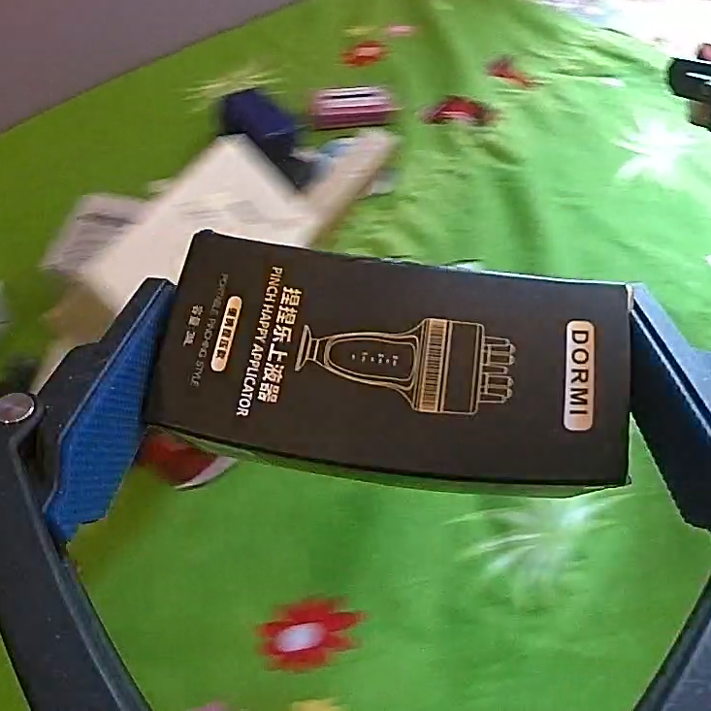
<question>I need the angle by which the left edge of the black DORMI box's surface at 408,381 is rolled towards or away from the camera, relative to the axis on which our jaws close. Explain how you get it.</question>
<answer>Normal (right, down, forward): x=-0.10, y=-0.30, z=-0.95
Line between the fingertips: x=1.00, y=0.01, z=-0.05
Result: 3° away.</answer>
